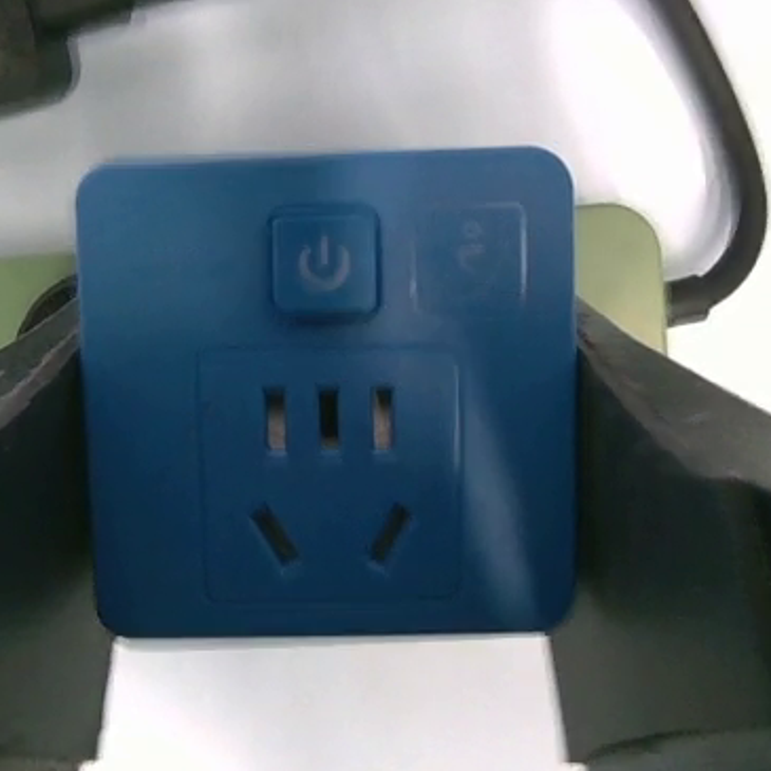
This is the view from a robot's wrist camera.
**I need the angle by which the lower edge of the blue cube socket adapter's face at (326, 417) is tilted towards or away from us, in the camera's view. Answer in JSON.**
{"direction": "away", "degrees": 7}

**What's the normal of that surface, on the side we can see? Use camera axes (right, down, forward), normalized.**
(0.05, 0.08, -1.00)

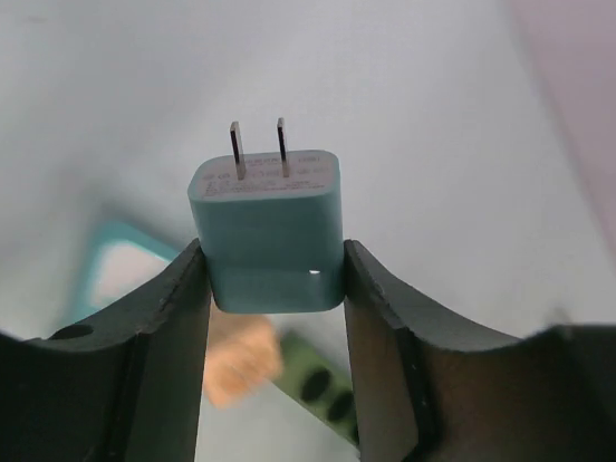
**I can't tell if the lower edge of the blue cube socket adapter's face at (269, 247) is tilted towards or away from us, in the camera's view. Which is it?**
Away

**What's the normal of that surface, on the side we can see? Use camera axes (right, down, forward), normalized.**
(0.01, 0.51, -0.86)

